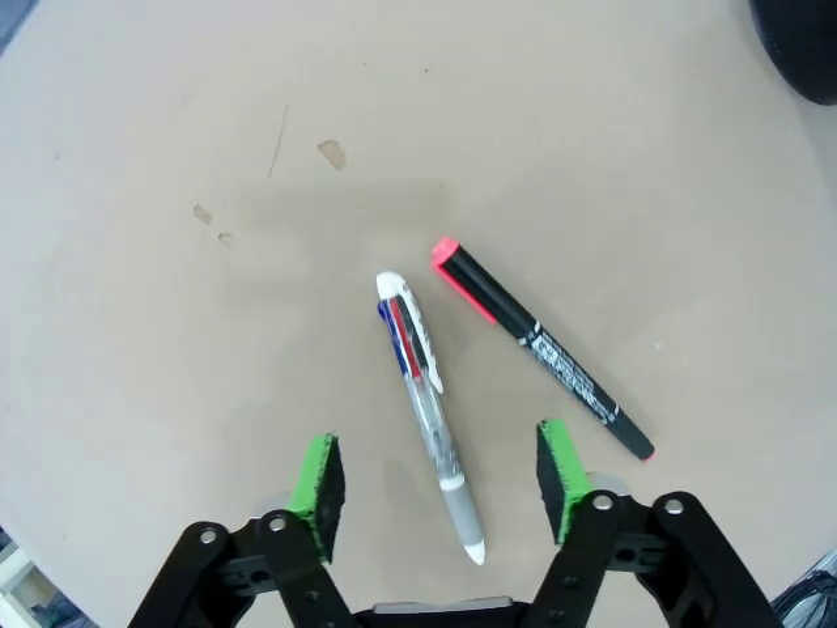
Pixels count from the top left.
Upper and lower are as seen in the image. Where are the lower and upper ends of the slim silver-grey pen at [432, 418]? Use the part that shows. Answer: [478, 565] and [388, 270]
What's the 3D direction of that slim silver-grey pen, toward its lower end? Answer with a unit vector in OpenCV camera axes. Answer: x=0.27, y=0.93, z=0.24
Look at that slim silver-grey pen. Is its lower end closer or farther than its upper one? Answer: Farther
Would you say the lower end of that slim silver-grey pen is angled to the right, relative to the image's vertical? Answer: Yes
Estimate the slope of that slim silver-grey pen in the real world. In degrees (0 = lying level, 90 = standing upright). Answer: 1 degree
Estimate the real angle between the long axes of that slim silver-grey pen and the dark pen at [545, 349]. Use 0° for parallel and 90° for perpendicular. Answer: 32 degrees
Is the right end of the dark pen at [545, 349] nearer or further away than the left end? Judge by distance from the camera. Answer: Further away
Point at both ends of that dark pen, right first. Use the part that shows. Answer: [651, 456] and [435, 246]
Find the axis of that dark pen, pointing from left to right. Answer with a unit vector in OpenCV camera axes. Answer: x=0.74, y=0.66, z=0.13
